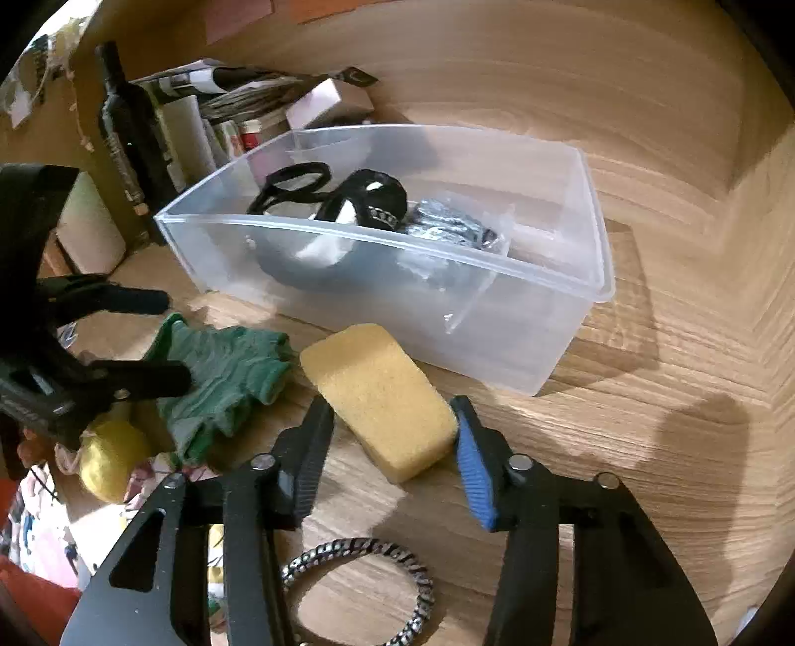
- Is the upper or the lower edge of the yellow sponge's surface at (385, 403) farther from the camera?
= The upper edge.
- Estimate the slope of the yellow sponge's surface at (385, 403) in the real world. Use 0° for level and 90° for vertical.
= 6 degrees.
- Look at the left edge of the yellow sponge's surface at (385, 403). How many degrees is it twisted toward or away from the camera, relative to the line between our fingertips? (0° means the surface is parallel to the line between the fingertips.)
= Away from the camera by 2 degrees.
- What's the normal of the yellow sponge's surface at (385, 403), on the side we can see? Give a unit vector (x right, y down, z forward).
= (-0.02, -0.60, -0.80)
